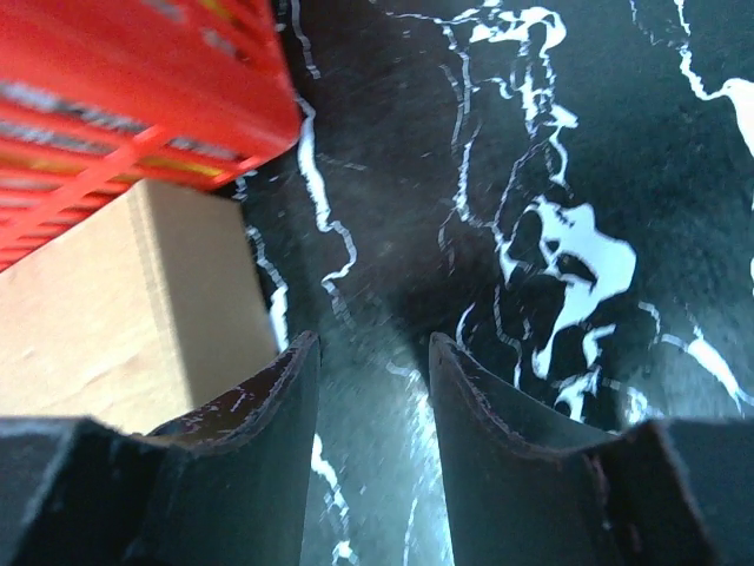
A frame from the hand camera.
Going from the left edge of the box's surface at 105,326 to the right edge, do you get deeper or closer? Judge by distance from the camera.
closer
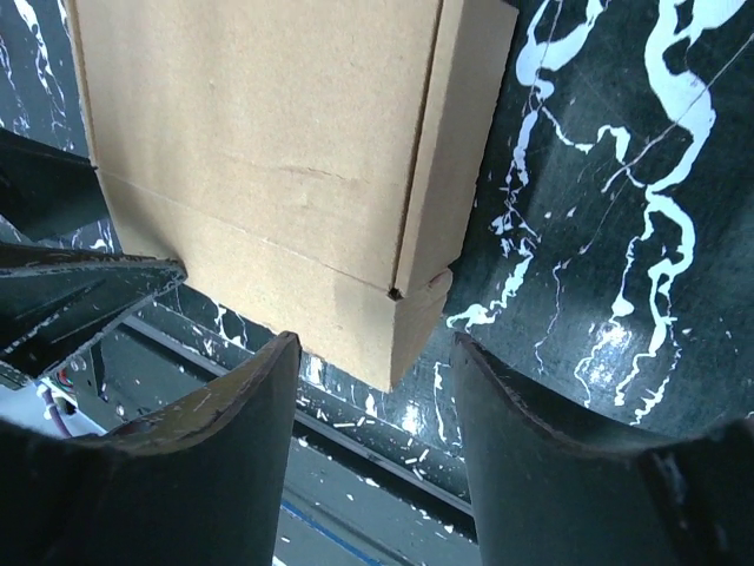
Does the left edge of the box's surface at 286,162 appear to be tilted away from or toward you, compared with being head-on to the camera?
away
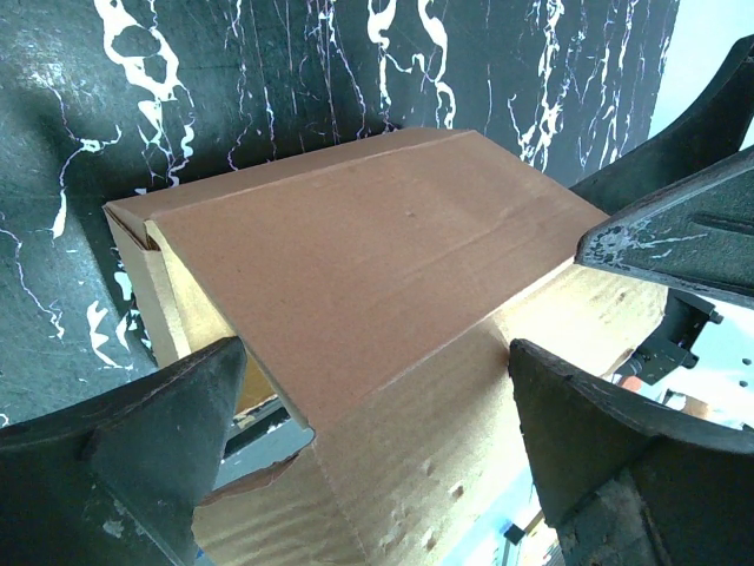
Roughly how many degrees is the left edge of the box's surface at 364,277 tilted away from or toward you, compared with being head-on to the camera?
12 degrees toward
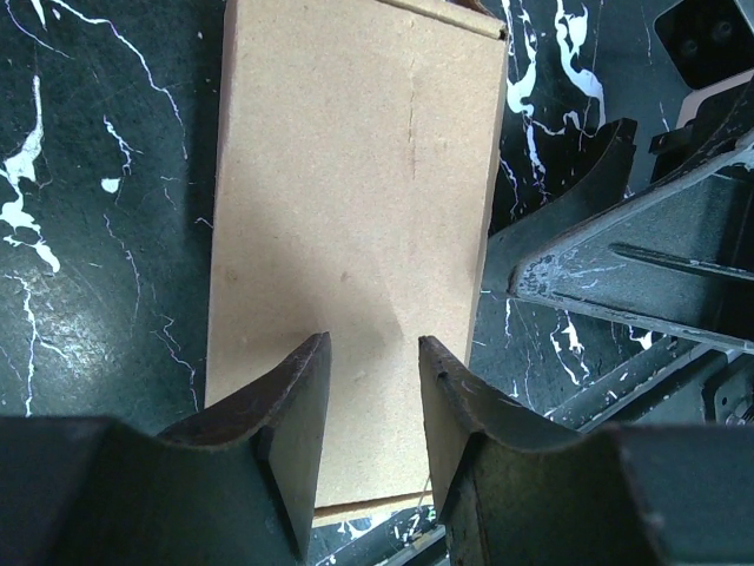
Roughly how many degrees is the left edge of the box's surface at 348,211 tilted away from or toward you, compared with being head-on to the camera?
18 degrees toward
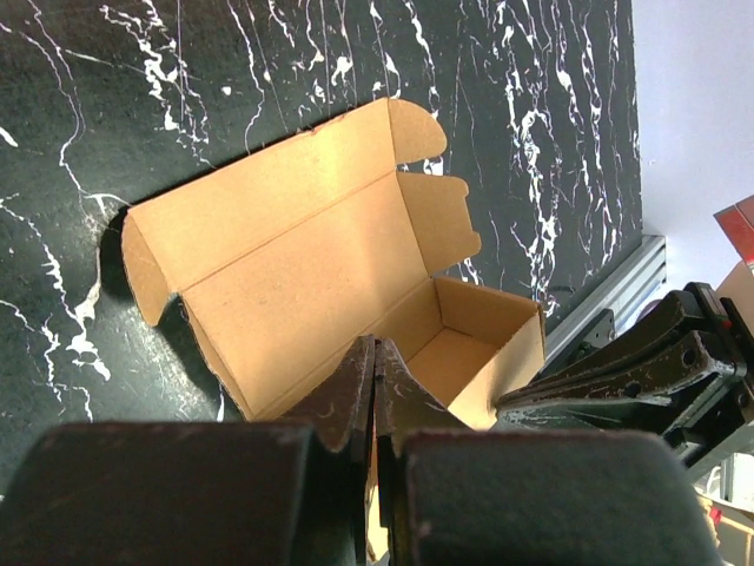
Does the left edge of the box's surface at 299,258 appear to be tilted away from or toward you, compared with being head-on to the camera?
toward
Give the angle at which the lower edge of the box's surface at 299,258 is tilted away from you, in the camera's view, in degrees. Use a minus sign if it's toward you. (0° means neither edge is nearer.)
6
